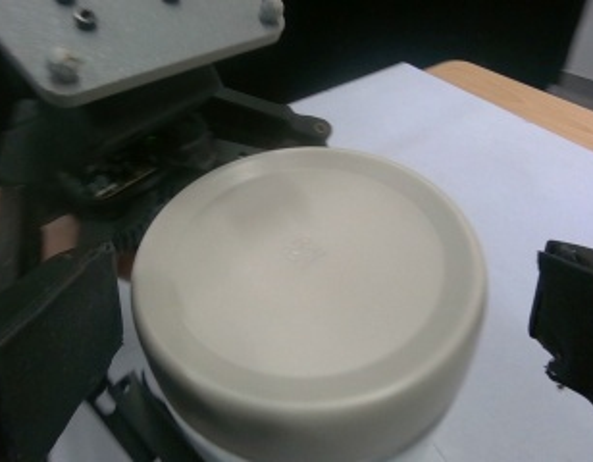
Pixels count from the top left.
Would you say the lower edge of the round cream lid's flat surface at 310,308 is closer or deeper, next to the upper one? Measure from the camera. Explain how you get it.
Normal (right, down, forward): [-0.01, -0.66, -0.75]
Result: closer
